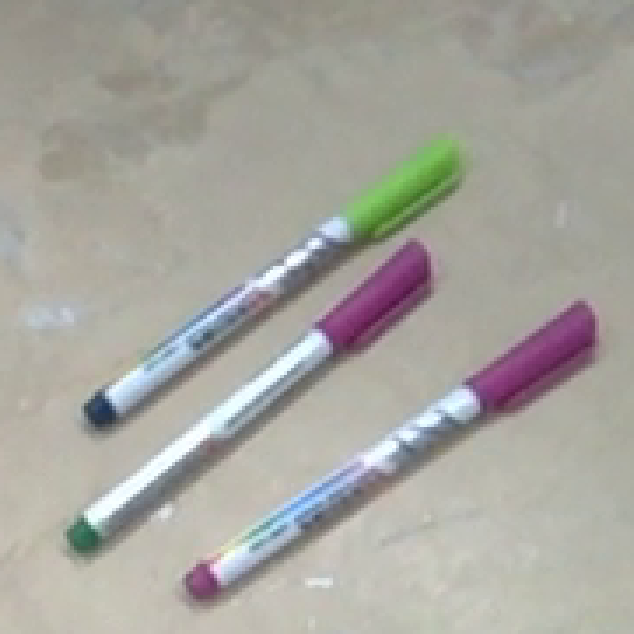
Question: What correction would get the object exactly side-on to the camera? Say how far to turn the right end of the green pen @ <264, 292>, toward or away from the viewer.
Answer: Turn it toward the viewer by 19 deg

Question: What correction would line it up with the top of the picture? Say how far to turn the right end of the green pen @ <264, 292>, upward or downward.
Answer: Turn it downward by 36 deg

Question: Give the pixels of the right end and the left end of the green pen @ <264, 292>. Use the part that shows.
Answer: <462, 151> and <85, 420>

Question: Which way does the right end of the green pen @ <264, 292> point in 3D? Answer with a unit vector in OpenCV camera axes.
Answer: [0.78, -0.54, 0.33]

